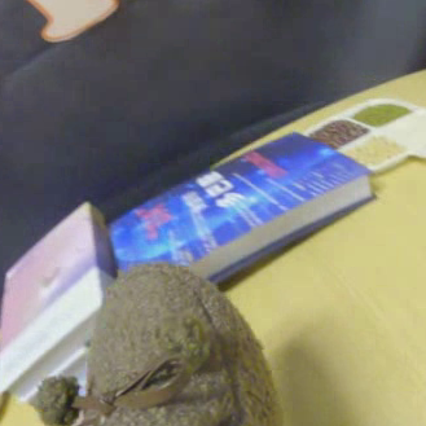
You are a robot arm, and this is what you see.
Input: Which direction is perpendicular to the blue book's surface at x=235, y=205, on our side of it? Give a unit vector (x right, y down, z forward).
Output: (-0.39, -0.76, -0.51)
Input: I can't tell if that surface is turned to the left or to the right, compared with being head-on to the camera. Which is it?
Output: left
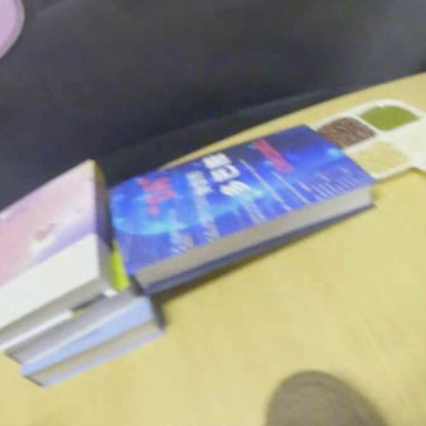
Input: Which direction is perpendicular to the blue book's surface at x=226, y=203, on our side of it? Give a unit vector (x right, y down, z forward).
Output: (-0.24, -0.76, -0.61)
